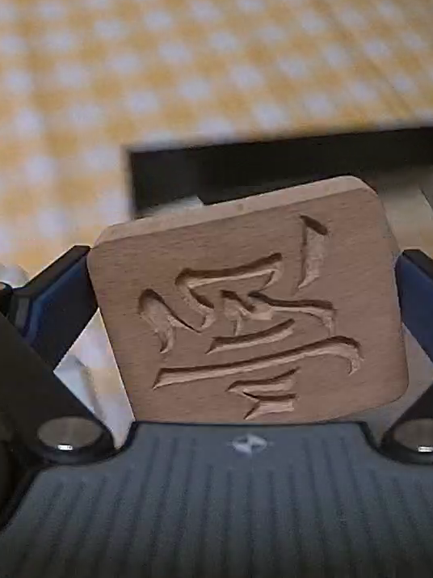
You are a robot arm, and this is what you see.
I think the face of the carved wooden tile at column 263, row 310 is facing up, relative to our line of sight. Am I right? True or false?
False.
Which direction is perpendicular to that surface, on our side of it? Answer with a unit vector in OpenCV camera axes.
[-0.04, 0.27, -0.96]
